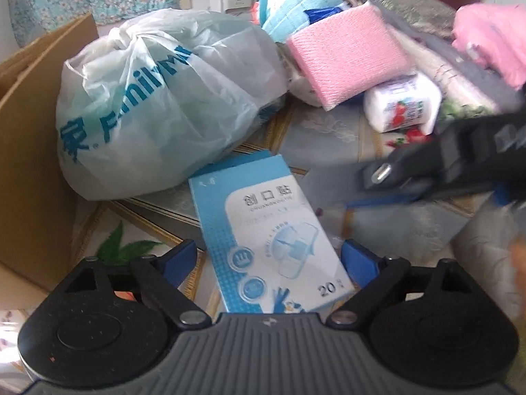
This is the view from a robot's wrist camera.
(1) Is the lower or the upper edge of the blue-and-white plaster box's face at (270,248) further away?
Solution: the upper edge
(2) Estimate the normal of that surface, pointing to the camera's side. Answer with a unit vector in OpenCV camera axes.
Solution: x=-0.05, y=-0.53, z=-0.85
